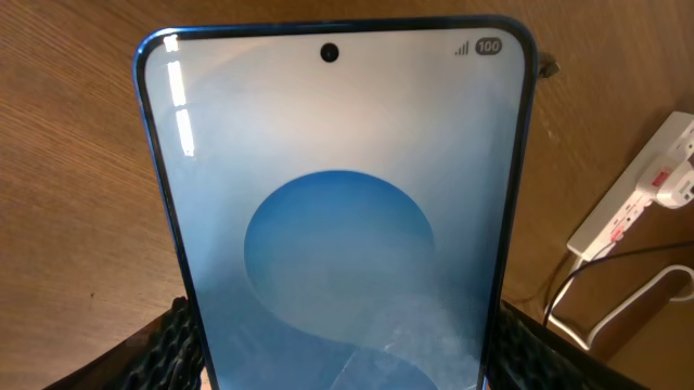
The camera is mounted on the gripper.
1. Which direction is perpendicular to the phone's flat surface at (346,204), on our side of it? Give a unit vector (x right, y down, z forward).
(-0.03, 0.36, -0.93)
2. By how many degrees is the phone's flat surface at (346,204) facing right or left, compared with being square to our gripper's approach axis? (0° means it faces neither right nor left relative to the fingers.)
Left by 1 deg.
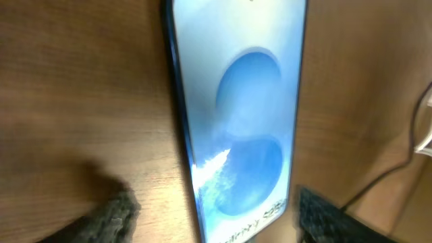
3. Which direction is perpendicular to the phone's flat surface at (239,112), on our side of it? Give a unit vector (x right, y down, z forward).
(0.56, 0.32, -0.77)
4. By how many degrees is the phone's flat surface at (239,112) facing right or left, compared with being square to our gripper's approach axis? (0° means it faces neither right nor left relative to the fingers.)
Right by 34 deg.
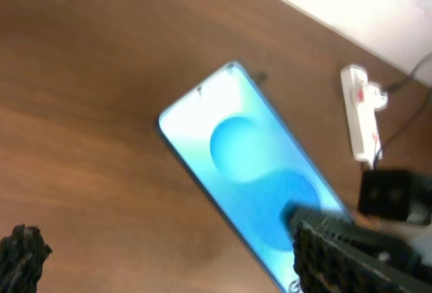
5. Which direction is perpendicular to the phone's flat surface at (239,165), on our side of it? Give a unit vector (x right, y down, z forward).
(0.34, -0.11, -0.94)
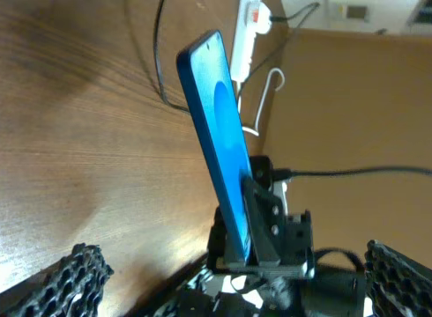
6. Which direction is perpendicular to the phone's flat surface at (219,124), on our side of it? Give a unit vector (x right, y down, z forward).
(0.94, -0.07, -0.33)
